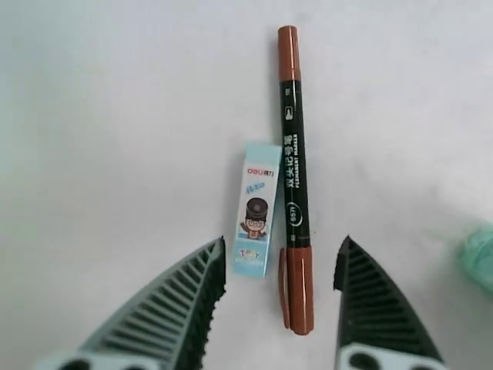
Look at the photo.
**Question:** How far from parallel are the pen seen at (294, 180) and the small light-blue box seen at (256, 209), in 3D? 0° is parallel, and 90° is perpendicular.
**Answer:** 11 deg.

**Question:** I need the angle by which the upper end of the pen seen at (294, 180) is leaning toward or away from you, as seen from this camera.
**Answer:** Away by 1 deg.

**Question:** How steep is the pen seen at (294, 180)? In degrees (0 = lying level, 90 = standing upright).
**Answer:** 0 deg.

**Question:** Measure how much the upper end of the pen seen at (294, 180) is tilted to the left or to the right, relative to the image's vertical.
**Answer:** Left by 2 deg.

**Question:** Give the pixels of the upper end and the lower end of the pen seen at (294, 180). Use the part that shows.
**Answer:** (288, 25) and (300, 334)

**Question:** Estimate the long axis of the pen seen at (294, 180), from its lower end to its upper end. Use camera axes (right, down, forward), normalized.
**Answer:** [-0.04, -1.00, 0.01]

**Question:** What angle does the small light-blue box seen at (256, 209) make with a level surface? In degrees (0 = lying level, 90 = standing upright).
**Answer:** 1 deg.

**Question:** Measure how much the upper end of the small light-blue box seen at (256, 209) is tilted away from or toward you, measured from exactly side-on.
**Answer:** Toward by 5 deg.

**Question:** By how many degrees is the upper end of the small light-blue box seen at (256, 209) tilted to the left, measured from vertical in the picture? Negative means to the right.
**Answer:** -8

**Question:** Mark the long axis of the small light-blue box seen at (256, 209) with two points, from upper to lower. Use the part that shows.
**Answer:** (265, 144) and (246, 275)

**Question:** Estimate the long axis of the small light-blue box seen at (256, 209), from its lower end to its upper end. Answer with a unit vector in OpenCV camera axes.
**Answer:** [0.14, -0.99, -0.03]

